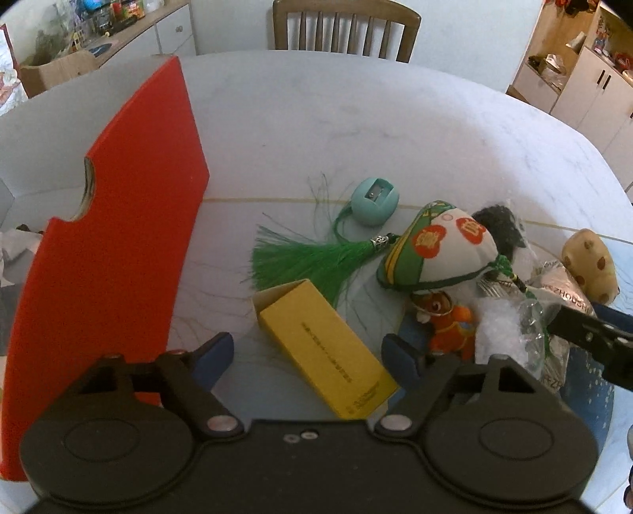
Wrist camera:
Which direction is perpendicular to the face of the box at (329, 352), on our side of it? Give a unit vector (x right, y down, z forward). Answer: x=0.05, y=-0.52, z=-0.85
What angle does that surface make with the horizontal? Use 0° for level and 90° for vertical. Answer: 2 deg
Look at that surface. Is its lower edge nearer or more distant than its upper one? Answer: nearer
